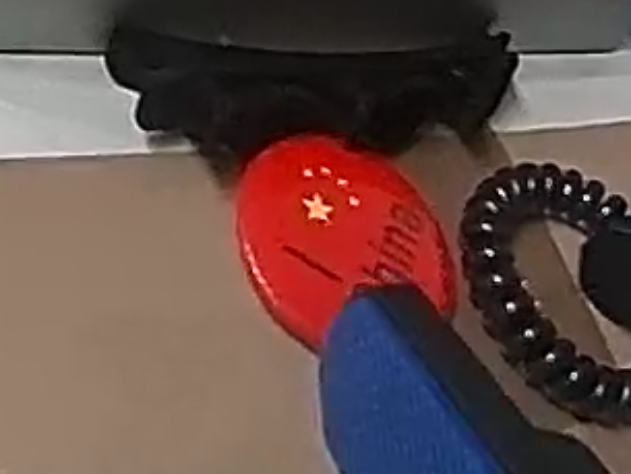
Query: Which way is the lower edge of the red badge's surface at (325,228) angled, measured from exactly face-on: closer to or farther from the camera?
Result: Closer to the camera.
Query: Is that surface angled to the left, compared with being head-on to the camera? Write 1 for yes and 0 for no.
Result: 0
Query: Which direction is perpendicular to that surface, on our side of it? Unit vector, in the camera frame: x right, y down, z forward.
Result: [0.45, -0.54, -0.71]
